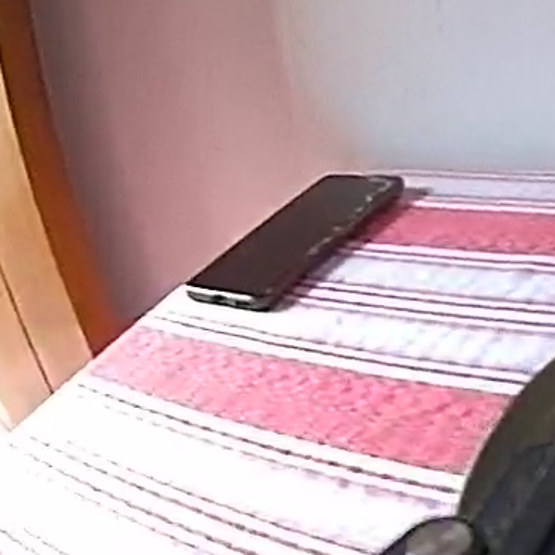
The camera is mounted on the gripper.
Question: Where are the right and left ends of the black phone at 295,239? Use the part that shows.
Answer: 396,169 and 198,311

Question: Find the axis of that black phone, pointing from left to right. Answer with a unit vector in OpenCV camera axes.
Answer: [0.70, -0.49, 0.53]

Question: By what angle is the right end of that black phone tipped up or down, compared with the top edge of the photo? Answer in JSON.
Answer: {"direction": "up", "degrees": 36}

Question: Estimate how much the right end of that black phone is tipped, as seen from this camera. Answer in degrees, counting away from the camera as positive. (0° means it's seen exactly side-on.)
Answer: 35

